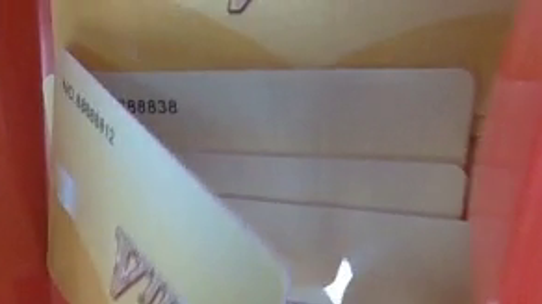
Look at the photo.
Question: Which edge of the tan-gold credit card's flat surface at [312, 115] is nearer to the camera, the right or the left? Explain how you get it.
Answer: Normal (right, down, forward): [-0.25, 0.18, -0.95]
Result: Right.

